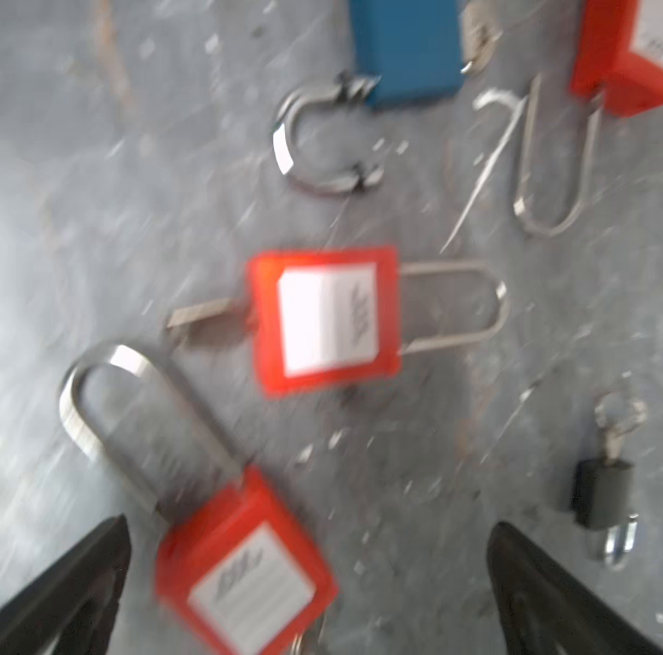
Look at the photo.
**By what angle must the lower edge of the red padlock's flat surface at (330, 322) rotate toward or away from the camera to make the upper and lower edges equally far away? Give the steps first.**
Normal (right, down, forward): x=0.38, y=0.12, z=-0.92
Result: turn it 7° toward the camera

